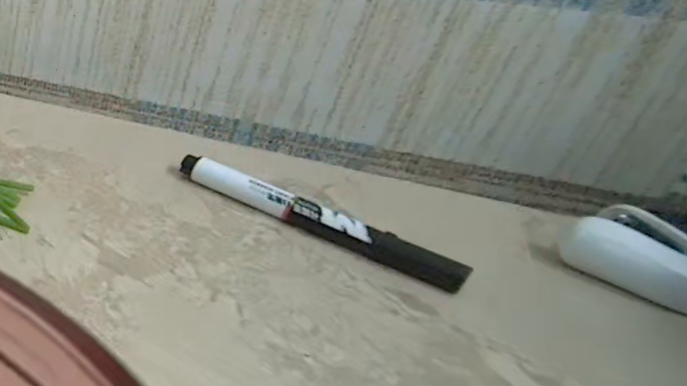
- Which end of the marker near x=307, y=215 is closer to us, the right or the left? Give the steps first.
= Ends: right x=463, y=282; left x=181, y=162
Axis, left to right (right, down, forward): [0.89, 0.43, -0.13]
Result: right
